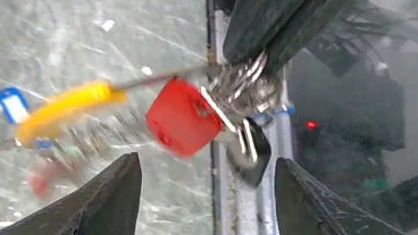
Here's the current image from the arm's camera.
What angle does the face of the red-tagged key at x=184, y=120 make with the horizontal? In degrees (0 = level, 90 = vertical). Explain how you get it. Normal (right, down, forward): x=-0.38, y=0.41, z=-0.83
Up: x=0.27, y=-0.33, z=-0.91
Result: 59 degrees
